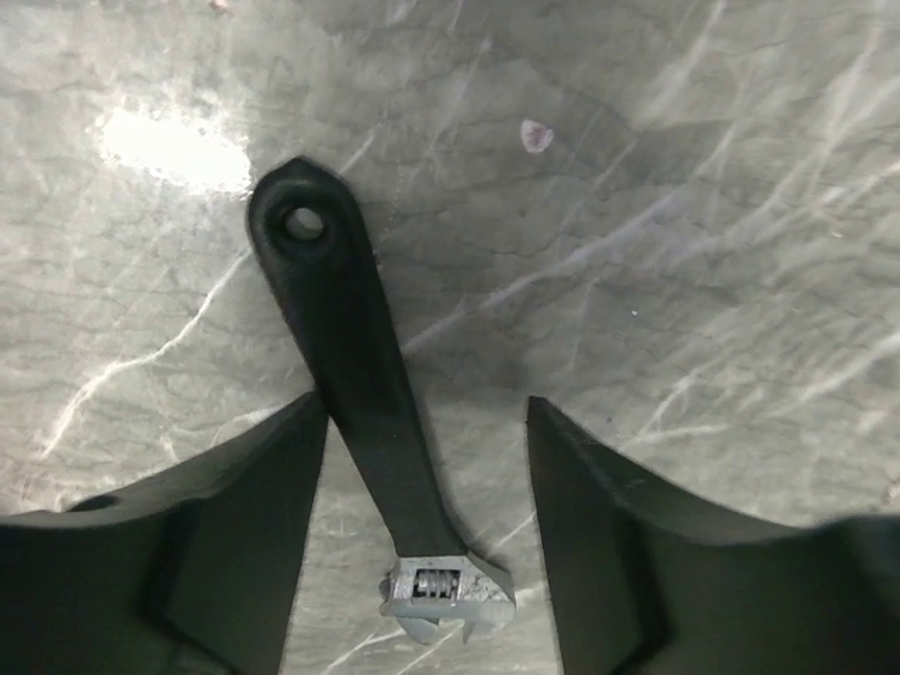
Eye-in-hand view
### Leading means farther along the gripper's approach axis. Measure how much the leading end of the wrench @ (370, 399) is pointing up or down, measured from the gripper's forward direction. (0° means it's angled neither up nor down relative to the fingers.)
75° up

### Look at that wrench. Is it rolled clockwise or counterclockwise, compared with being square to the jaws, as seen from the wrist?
Counterclockwise

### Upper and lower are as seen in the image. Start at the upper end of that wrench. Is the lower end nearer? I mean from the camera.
No

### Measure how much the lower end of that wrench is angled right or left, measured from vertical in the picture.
19° right

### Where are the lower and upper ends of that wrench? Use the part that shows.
(456, 649) and (290, 160)

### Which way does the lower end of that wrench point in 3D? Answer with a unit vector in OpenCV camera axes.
(0.17, 0.81, 0.57)

